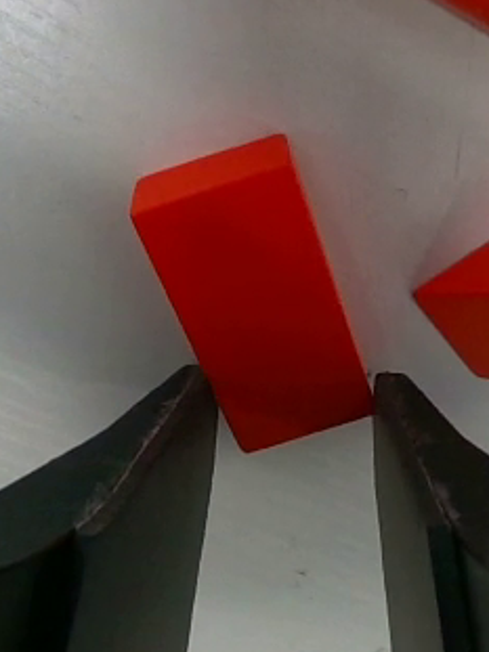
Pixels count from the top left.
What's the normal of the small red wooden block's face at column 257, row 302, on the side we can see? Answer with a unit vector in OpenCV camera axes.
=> (0.00, 0.56, -0.83)
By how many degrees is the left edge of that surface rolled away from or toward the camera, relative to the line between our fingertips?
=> Toward the camera by 5°
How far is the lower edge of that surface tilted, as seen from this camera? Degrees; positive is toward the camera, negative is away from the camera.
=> -32
